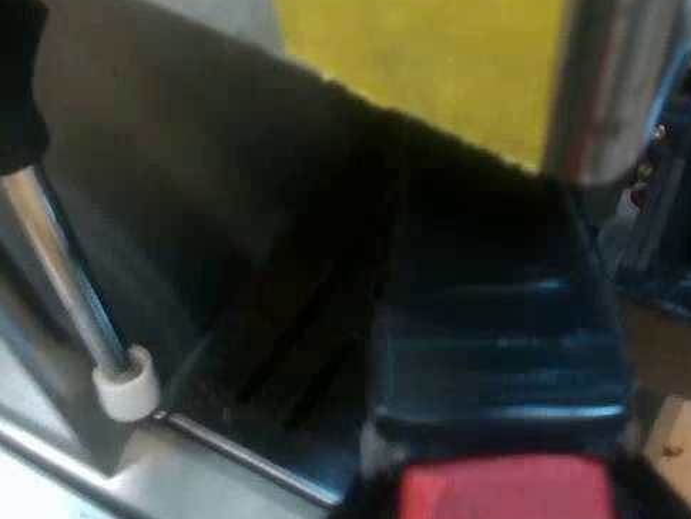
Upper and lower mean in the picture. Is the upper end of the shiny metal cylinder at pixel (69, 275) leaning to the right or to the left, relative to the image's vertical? left
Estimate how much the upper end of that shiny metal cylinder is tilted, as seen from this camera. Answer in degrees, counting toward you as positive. 49
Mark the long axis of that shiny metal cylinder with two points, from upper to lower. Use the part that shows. (19, 170) and (117, 376)
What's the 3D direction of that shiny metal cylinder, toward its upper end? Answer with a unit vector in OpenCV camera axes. x=-0.04, y=-0.63, z=-0.77
